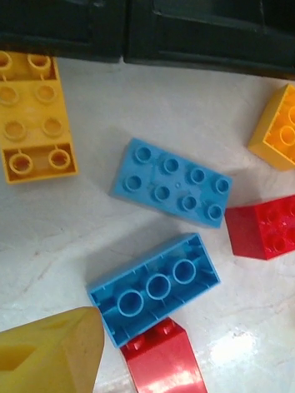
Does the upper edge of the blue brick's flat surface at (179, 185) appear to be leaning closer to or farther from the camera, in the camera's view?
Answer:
Farther.
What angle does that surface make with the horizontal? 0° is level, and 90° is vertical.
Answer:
1 deg.
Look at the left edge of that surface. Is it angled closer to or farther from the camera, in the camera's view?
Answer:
Closer.
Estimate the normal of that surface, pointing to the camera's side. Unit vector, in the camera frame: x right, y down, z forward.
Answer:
[0.25, -0.11, -0.96]
